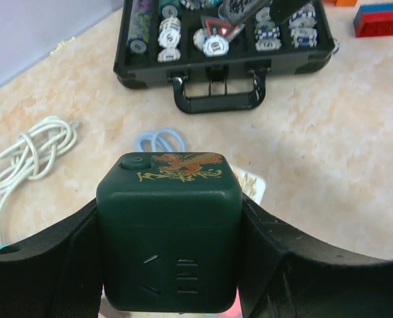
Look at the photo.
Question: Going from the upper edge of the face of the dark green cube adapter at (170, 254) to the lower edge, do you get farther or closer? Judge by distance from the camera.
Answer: farther

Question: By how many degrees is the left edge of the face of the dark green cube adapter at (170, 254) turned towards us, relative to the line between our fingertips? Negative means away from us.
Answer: -3

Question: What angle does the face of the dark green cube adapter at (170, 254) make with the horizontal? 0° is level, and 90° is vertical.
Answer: 41°

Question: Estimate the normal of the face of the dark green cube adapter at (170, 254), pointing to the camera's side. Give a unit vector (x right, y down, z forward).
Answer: (0.03, 0.27, -0.96)

